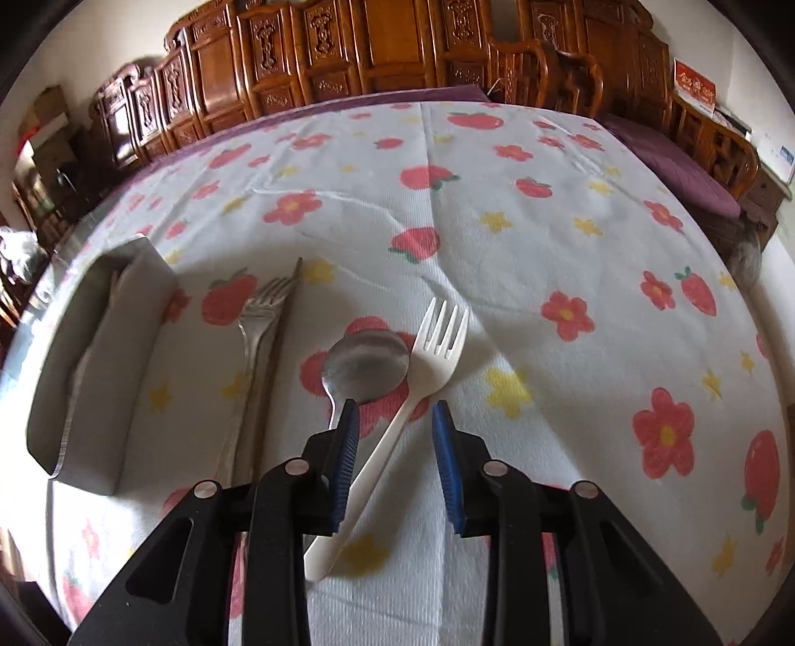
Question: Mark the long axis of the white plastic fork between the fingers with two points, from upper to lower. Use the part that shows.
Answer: (459, 305) and (308, 580)

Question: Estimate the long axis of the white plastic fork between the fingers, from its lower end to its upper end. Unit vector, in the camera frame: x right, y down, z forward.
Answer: (0.46, -0.76, 0.46)

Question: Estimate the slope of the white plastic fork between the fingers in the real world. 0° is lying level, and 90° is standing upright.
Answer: 0 degrees

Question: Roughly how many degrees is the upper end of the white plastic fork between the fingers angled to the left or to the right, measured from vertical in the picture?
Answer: 29 degrees to the right

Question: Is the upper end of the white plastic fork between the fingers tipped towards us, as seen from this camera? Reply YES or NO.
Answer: NO

